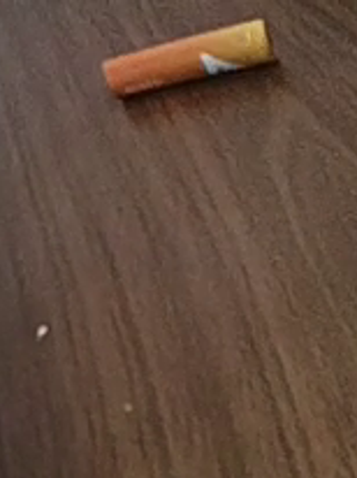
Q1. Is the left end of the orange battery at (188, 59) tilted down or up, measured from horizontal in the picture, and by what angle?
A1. 14° down

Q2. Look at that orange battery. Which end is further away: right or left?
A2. Left

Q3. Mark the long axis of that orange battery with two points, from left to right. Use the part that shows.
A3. (106, 82) and (271, 40)

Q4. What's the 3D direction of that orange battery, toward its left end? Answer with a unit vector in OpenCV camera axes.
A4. (-0.93, 0.17, 0.33)

